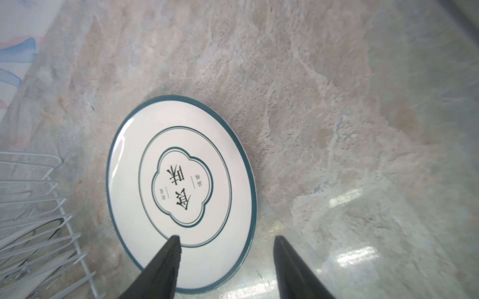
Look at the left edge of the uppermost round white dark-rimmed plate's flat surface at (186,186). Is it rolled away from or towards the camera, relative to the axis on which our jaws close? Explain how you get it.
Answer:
Normal (right, down, forward): [-0.31, 0.01, -0.95]
Line between the fingertips: [1.00, 0.00, 0.08]
Result: Away
